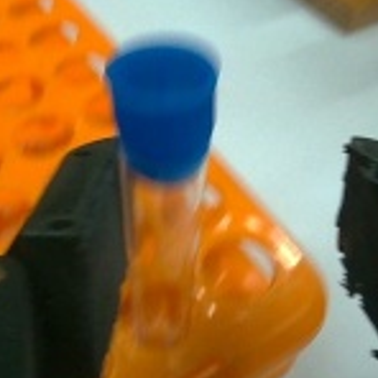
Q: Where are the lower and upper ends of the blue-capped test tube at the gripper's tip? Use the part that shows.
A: (157, 346) and (160, 39)
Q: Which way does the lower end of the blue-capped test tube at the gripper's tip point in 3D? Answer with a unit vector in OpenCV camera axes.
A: (-0.05, 0.67, 0.74)
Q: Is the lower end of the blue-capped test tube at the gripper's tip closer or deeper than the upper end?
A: Deeper
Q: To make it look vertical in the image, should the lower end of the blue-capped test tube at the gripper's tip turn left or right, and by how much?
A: Turn it right by 1 degree
